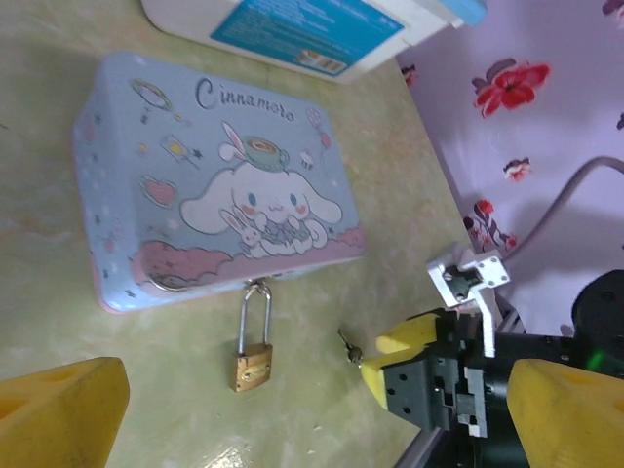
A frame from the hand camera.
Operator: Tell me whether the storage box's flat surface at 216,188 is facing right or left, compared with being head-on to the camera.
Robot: right
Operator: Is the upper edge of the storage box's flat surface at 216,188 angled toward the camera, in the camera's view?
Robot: no
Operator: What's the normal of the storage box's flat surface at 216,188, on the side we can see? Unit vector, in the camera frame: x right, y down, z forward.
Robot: x=0.69, y=-0.30, z=-0.65
